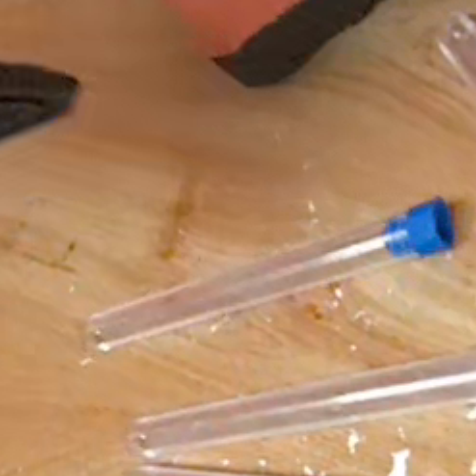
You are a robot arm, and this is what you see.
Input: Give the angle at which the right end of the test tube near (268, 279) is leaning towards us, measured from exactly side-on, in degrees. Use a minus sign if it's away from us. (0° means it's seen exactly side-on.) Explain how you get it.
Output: Ends: right (453, 222); left (88, 335)
Axis, left to right (right, down, forward): x=0.80, y=-0.25, z=-0.55
Result: 33
